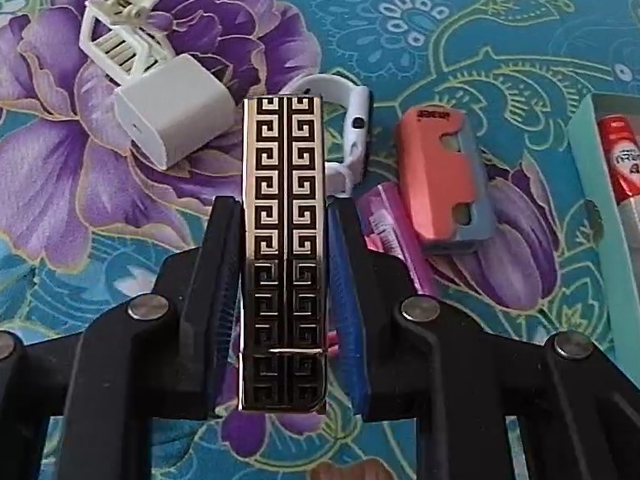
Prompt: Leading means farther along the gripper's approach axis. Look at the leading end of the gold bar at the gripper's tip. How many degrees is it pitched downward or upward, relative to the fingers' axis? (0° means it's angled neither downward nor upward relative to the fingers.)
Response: 51° upward

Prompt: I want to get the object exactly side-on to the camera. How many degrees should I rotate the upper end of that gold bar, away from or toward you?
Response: turn it 4° toward me

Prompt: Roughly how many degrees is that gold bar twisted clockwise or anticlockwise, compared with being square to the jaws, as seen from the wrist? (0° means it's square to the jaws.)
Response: 1° clockwise

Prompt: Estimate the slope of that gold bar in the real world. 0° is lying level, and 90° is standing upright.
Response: 19°

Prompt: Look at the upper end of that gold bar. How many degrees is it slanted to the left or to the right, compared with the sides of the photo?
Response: 1° to the right

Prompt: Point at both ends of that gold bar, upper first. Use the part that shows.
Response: (285, 96) and (282, 412)

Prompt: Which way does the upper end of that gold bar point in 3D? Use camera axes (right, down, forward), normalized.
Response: (-0.01, -1.00, 0.09)

